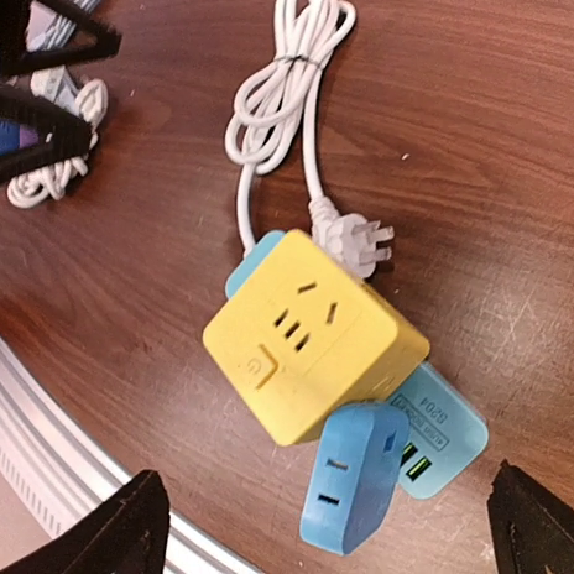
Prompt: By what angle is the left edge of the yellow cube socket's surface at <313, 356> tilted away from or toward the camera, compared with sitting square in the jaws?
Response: Away from the camera by 23 degrees.

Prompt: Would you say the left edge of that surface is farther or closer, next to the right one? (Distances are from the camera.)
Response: Farther.

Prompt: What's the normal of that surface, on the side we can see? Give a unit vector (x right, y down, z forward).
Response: [-0.48, -0.25, -0.84]

